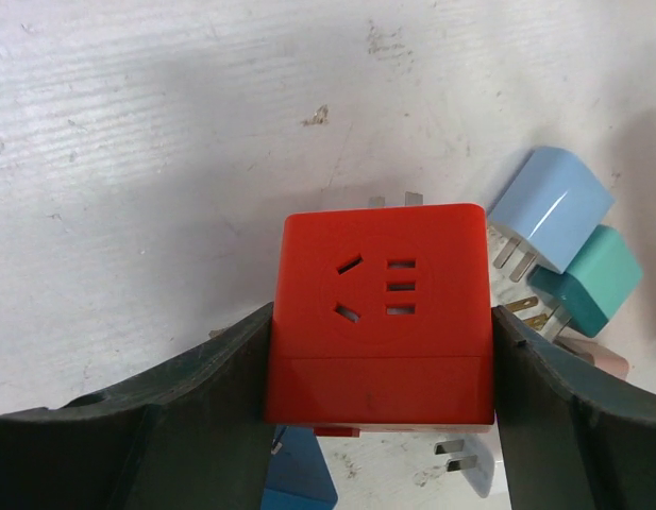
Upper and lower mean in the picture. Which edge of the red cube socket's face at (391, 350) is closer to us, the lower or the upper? Lower
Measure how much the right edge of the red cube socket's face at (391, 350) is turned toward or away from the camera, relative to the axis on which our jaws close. 4 deg toward
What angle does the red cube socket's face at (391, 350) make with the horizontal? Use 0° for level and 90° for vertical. 46 deg
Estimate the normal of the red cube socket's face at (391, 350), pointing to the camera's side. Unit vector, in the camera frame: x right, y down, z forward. (-0.23, -0.35, -0.91)
